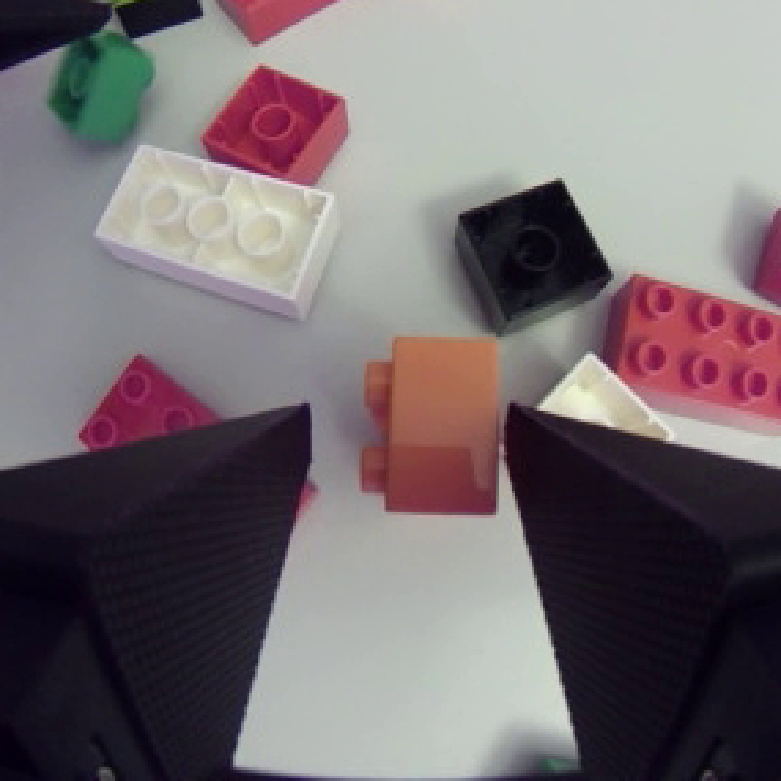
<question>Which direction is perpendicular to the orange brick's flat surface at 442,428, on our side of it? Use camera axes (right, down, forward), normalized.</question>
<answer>[0.00, -0.11, -0.99]</answer>
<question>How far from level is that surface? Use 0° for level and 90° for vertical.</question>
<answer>4 deg</answer>
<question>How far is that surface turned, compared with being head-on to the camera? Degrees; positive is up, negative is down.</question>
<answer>3</answer>
